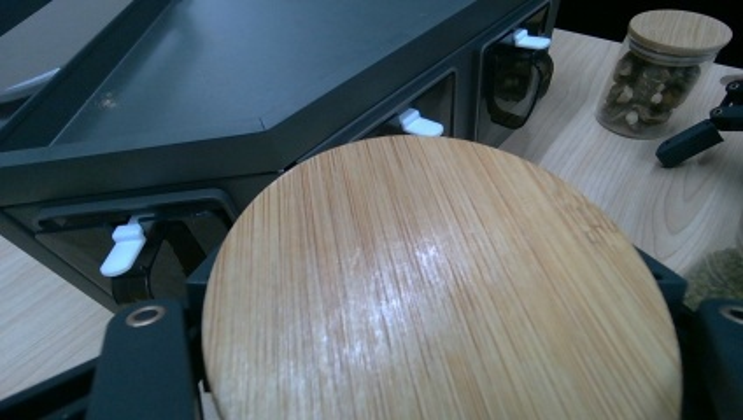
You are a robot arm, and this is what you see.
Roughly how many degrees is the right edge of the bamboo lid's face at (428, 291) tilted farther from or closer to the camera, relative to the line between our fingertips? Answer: 2° closer
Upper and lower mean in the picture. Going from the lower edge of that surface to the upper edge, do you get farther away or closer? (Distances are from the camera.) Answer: farther away
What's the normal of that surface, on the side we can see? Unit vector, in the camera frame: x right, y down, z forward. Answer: [-0.04, -0.67, -0.74]
